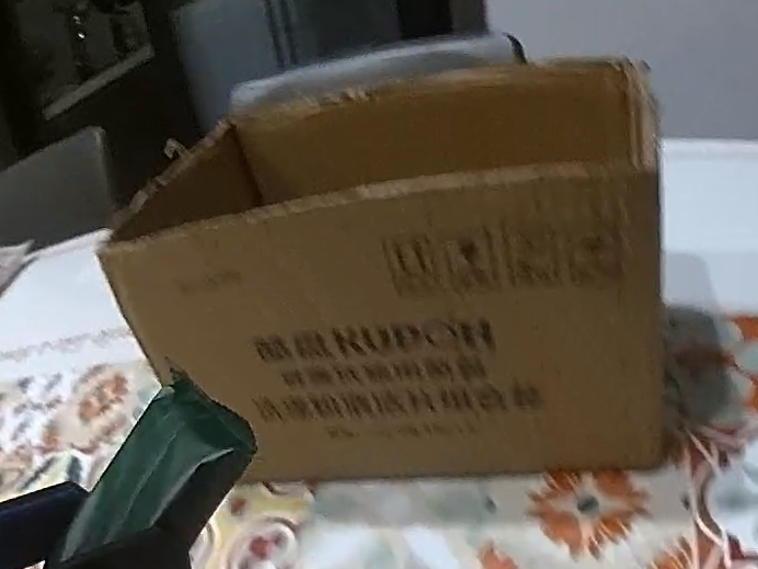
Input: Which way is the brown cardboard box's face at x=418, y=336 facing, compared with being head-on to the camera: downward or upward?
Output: downward
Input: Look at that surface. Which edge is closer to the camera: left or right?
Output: the right edge
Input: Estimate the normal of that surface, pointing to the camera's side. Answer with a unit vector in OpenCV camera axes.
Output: [-0.26, 0.57, -0.78]
